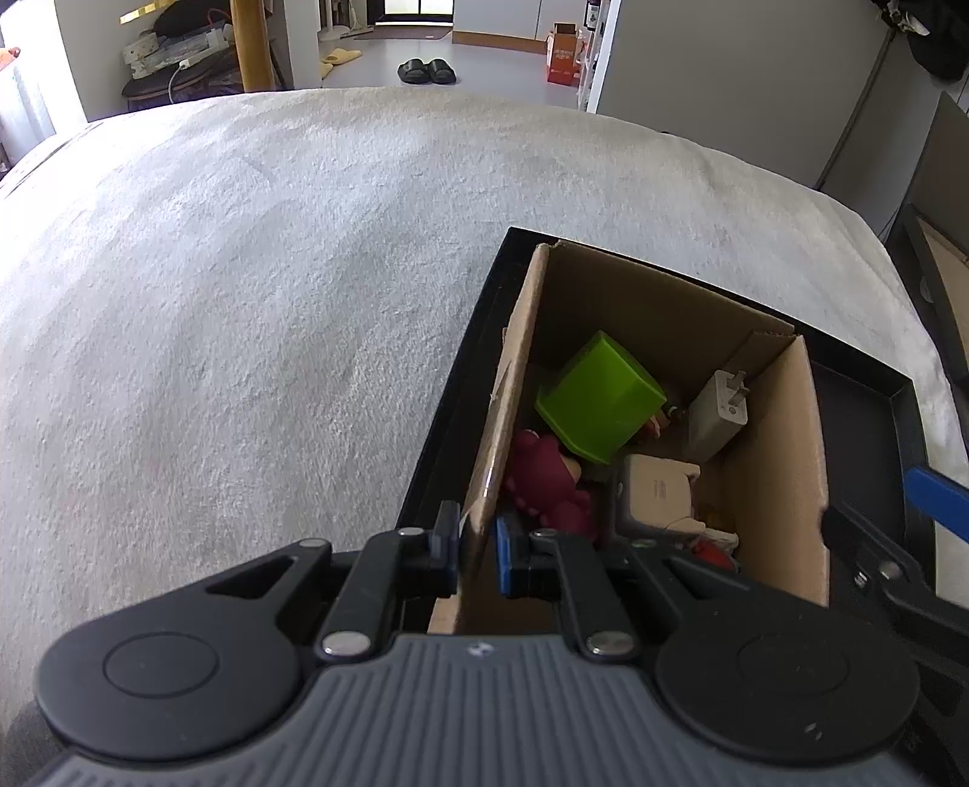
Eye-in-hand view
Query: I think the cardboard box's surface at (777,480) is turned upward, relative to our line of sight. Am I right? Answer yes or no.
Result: yes
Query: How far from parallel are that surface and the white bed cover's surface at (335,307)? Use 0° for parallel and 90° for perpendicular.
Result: 87°
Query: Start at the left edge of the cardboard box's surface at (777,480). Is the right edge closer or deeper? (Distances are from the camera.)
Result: closer
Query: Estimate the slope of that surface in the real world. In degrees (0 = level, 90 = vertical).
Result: 87°
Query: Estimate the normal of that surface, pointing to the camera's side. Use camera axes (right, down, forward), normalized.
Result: x=-0.97, y=-0.24, z=0.01
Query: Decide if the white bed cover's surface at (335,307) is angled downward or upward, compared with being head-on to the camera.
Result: upward
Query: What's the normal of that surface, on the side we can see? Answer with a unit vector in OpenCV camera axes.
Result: x=0.08, y=-0.55, z=-0.83
